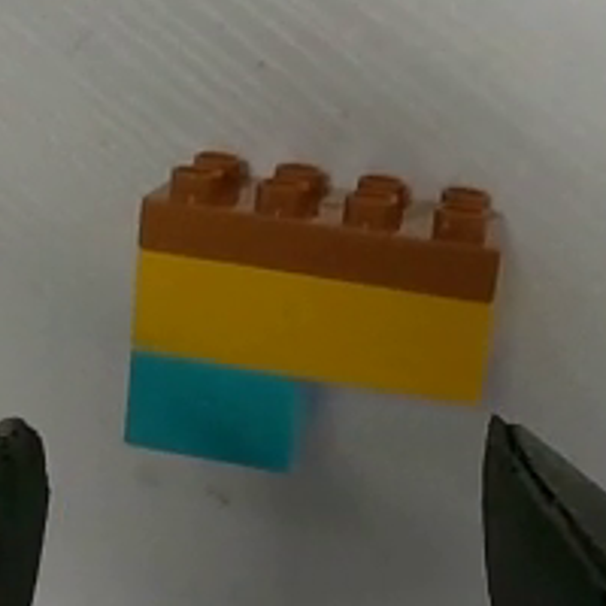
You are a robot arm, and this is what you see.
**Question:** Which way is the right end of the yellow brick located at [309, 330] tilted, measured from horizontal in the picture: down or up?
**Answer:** down

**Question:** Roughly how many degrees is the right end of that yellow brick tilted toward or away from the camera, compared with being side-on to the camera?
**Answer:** toward the camera by 6°

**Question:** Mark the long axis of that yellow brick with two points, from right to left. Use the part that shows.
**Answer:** [486, 358] and [132, 301]

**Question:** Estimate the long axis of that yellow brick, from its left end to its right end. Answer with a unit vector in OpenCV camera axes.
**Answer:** [0.98, 0.15, -0.12]

